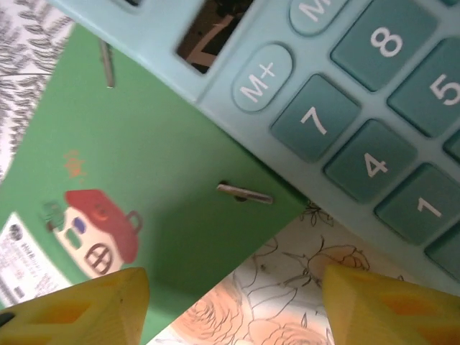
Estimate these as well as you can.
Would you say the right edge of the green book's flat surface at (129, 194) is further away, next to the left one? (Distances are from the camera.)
No.
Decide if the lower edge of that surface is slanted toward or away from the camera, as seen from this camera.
Away.
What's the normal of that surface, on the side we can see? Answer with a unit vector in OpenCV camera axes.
[-0.31, 0.18, -0.93]
